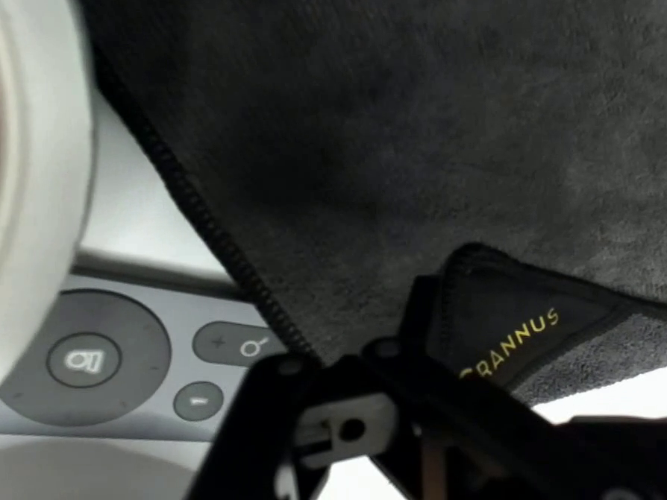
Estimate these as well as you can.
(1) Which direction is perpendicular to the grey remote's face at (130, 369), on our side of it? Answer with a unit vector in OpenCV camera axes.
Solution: x=0.24, y=0.28, z=-0.93
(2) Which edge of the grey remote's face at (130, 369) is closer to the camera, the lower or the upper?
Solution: Upper
